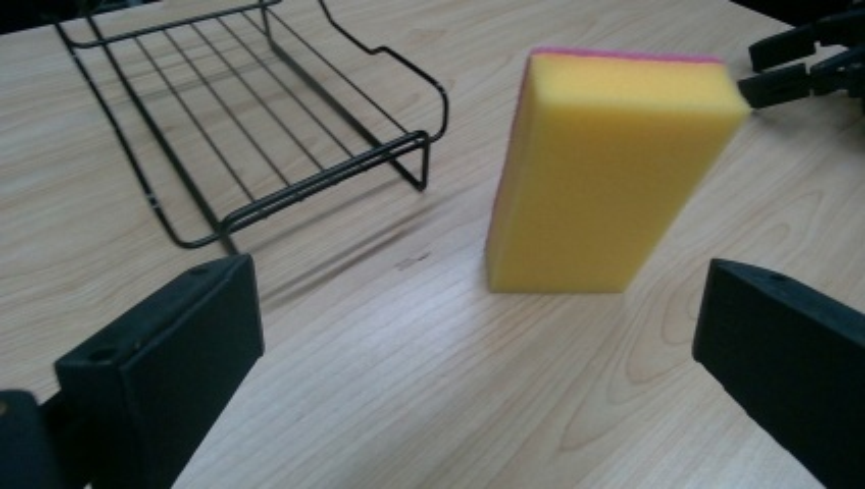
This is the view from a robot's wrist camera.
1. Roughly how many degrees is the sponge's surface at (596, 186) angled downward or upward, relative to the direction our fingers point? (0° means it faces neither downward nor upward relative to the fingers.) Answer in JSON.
{"direction": "down", "degrees": 34}
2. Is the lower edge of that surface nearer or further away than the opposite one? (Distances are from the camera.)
Further away.
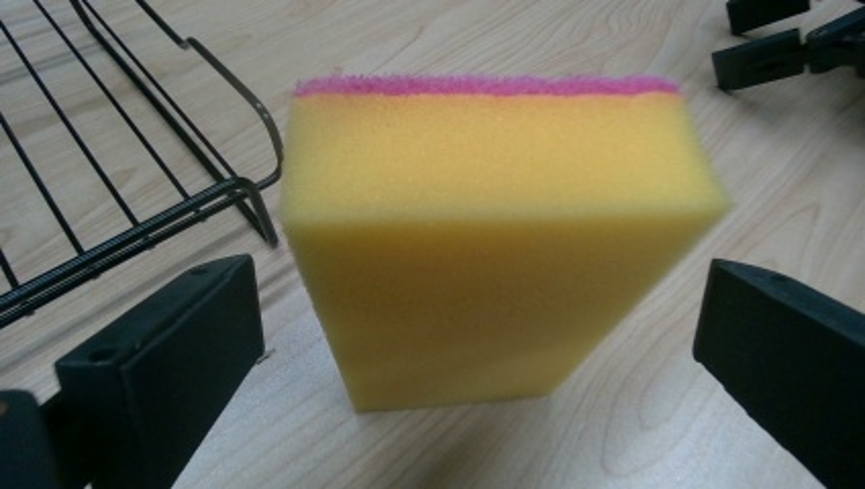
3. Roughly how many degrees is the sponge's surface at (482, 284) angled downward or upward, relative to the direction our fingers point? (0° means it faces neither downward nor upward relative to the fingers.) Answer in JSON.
{"direction": "down", "degrees": 39}
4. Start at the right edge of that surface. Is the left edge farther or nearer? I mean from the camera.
Nearer.
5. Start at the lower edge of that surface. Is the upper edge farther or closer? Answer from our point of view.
Closer.
